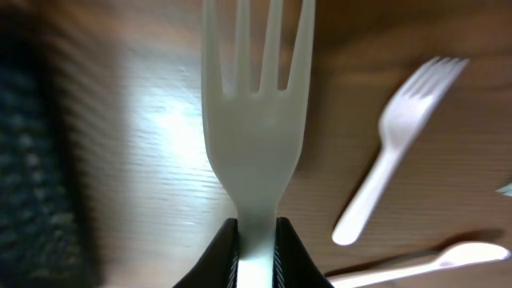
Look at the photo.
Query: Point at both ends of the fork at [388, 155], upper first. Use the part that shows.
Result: [441, 53] and [341, 246]
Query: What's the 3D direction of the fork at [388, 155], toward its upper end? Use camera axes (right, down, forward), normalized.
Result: x=0.15, y=-0.84, z=-0.53
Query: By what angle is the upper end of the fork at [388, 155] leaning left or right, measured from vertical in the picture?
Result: Right by 27°
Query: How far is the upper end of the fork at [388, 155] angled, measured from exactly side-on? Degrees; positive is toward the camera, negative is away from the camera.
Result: 29
